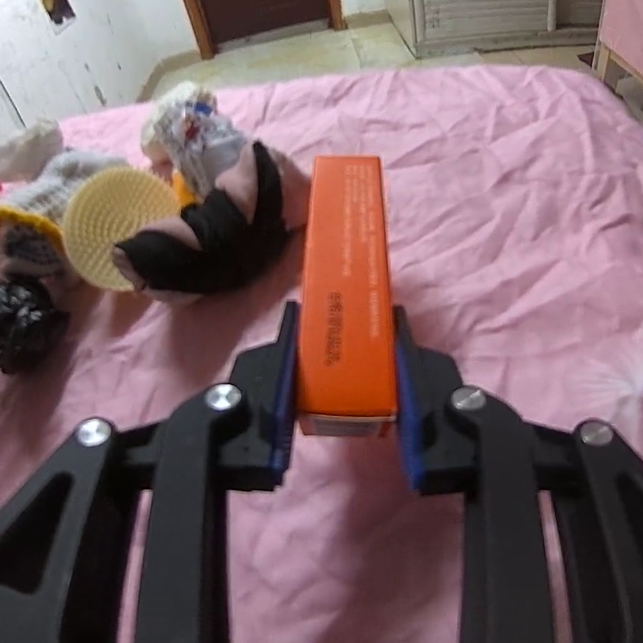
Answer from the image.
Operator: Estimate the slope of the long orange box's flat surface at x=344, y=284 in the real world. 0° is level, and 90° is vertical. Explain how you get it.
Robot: Normal (right, down, forward): x=-0.04, y=-0.46, z=-0.88
Up: x=-0.20, y=-0.50, z=-0.84
Result: 10 degrees
